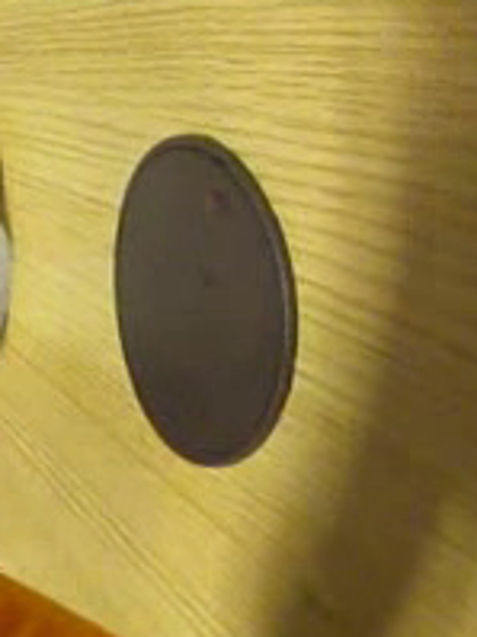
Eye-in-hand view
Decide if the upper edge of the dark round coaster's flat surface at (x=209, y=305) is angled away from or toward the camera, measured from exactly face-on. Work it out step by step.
Normal (right, down, forward): [-0.77, 0.22, -0.59]
Result: toward the camera
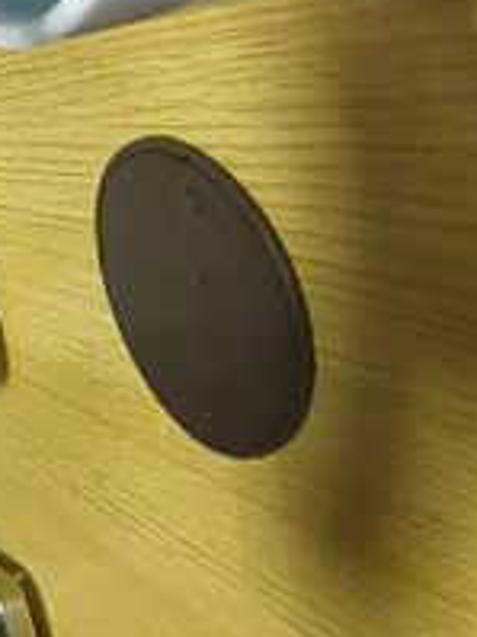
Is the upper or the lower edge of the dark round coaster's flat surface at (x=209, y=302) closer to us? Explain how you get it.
Normal (right, down, forward): [-0.69, 0.43, -0.59]
Result: the upper edge
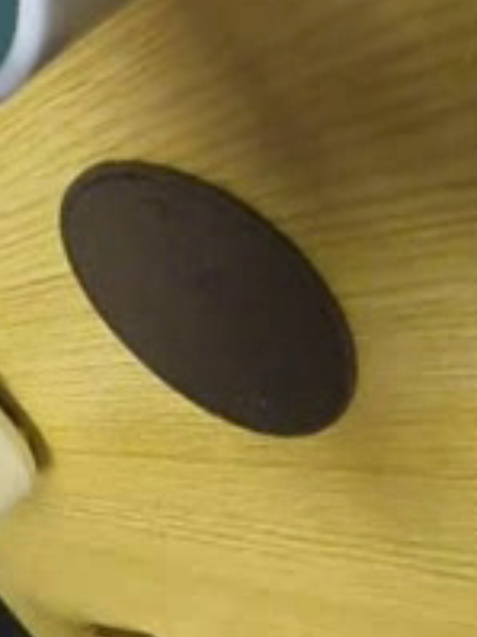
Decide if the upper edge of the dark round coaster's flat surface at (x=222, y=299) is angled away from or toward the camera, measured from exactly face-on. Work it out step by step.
Normal (right, down, forward): [-0.44, 0.67, -0.60]
Result: toward the camera
